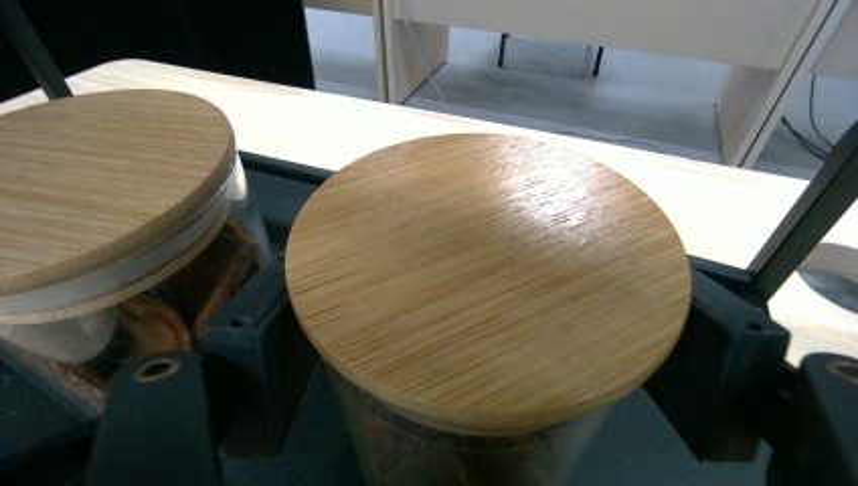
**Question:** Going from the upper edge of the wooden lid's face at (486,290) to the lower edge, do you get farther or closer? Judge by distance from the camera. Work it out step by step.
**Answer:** Normal (right, down, forward): (0.01, -0.72, -0.70)
Result: closer

